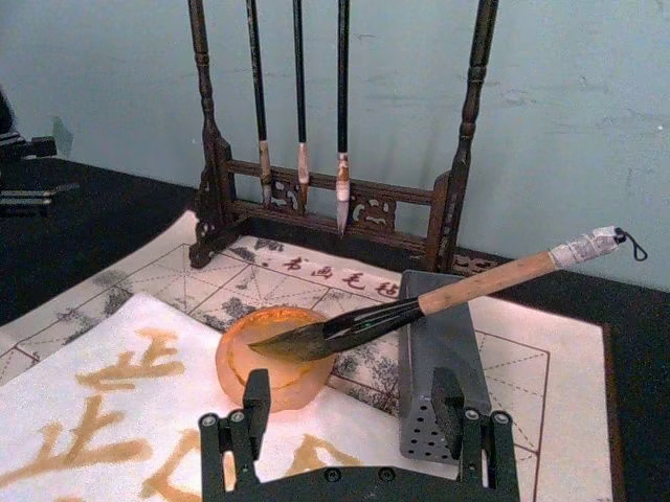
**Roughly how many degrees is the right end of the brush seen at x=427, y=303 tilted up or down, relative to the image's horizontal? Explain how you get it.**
Ends: right x=628, y=233; left x=254, y=362
Result: 19° up

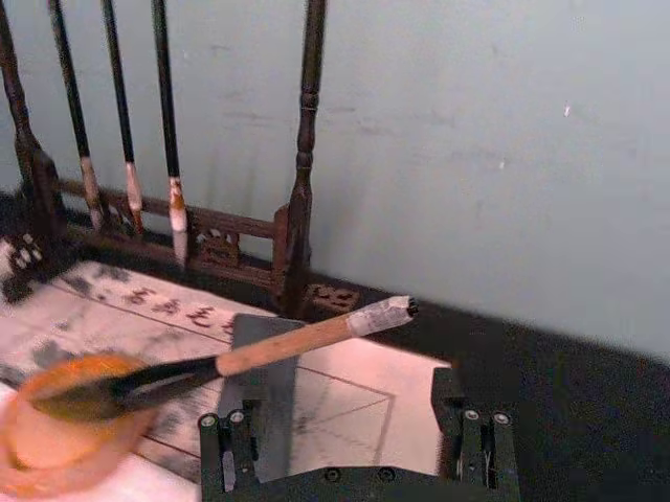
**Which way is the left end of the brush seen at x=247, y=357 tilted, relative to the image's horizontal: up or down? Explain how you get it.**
Ends: left x=34, y=423; right x=416, y=305
Result: down

